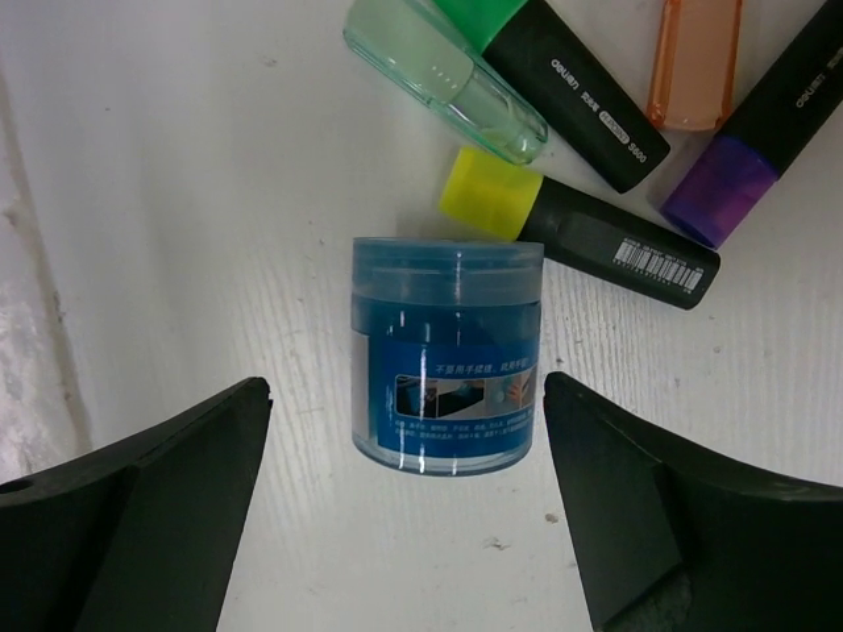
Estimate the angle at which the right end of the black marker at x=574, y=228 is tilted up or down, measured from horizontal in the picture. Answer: down by 23°
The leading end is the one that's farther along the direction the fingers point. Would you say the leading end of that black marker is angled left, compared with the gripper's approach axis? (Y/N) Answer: Y
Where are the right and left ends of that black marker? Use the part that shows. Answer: x=709, y=286 and x=449, y=176
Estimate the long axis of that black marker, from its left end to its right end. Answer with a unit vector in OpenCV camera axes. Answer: (0.93, 0.38, 0.02)
